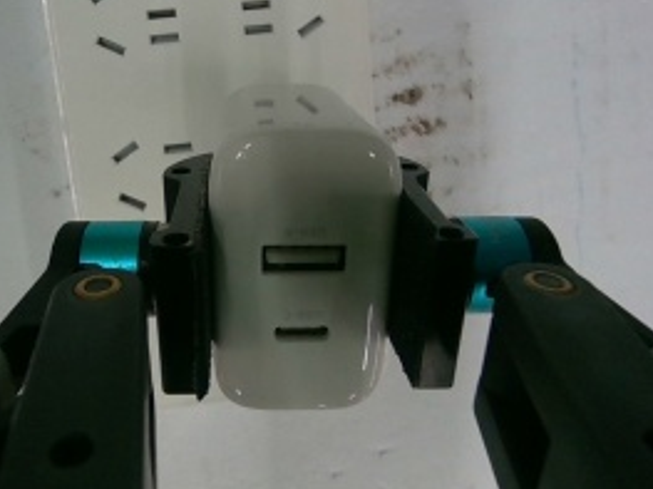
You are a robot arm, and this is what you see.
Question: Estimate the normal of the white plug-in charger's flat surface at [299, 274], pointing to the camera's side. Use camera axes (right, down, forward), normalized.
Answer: x=0.16, y=0.38, z=-0.91

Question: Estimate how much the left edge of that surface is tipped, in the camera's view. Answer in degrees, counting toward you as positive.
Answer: 7

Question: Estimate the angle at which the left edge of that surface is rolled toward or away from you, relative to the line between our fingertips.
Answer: 0 degrees

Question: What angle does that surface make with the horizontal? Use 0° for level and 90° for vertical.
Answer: 10 degrees

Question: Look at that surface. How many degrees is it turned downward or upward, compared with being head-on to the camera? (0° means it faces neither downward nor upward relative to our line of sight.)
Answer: 26 degrees downward

